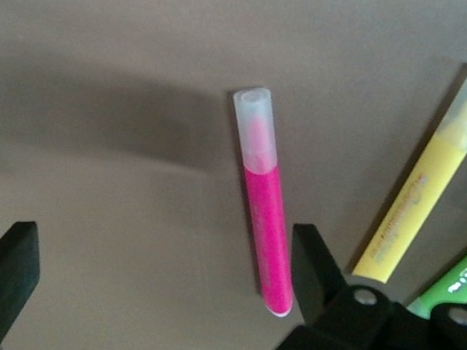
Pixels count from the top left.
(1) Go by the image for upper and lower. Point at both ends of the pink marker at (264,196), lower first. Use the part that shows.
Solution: (280,316) and (250,89)
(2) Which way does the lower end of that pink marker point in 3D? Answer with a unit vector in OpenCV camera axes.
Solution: x=0.12, y=0.79, z=0.60
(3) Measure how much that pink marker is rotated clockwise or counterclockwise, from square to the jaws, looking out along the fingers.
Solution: counterclockwise by 9 deg
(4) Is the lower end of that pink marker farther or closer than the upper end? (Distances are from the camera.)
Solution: farther
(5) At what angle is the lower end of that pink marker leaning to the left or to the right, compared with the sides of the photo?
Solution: to the right by 7 deg
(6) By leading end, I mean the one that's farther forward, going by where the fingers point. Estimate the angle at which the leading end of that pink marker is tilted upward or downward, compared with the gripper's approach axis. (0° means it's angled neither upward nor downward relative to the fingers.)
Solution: downward by 70 deg
